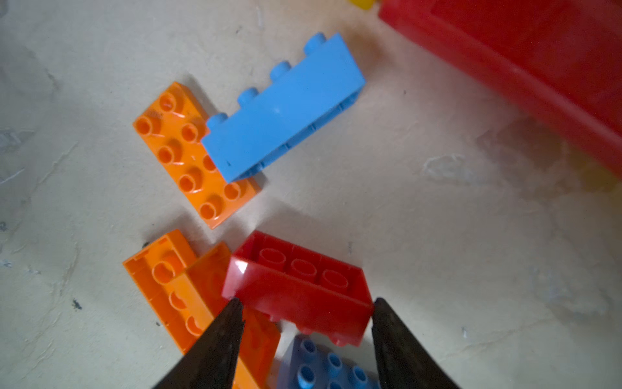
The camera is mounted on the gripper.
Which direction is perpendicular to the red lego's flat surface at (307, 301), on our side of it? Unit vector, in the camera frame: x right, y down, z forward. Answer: (-0.07, 0.14, -0.99)
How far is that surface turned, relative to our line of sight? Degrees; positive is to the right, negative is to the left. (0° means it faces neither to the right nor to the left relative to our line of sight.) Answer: -6
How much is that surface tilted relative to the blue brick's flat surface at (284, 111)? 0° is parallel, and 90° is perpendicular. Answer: 1°
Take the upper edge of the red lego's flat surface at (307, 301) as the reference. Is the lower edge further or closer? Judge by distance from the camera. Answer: further
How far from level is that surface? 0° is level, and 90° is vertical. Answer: 2°
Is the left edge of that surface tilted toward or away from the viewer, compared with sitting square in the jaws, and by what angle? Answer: away by 5°
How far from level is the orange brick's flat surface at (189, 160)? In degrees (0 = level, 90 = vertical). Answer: 1°
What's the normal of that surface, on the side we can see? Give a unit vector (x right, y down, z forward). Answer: (-0.04, 0.16, -0.99)
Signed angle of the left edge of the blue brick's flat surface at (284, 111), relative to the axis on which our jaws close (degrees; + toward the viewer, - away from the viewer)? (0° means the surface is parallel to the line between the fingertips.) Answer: -4
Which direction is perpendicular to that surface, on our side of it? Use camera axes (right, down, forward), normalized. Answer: (-0.05, 0.16, -0.99)
